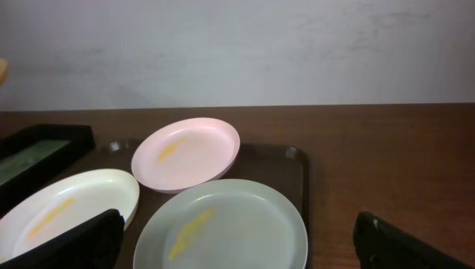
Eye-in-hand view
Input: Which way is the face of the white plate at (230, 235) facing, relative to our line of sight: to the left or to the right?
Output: Left
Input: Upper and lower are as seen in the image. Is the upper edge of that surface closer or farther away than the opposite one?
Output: Farther away
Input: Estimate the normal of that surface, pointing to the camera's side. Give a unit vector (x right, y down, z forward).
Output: x=-0.12, y=-0.84, z=-0.53
